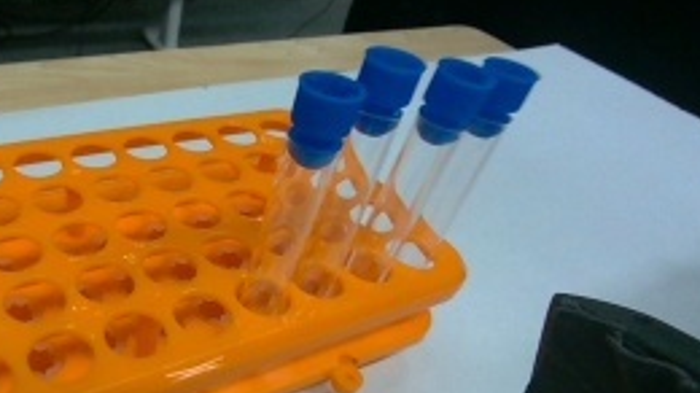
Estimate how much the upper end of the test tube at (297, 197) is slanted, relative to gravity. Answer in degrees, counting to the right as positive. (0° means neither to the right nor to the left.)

-1

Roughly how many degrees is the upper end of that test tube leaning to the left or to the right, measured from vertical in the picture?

to the right by 18 degrees

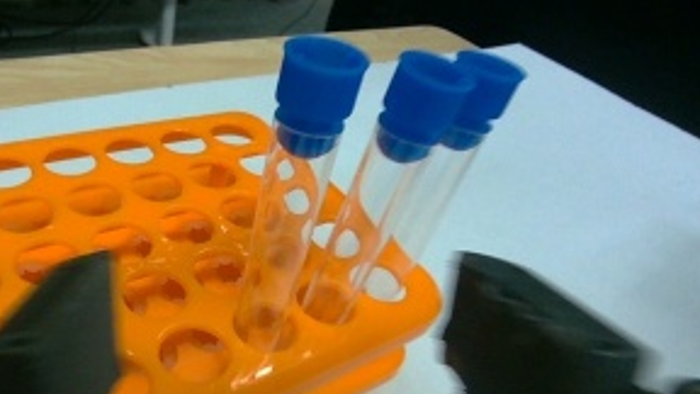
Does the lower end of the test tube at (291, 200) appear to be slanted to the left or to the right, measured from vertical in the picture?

to the left

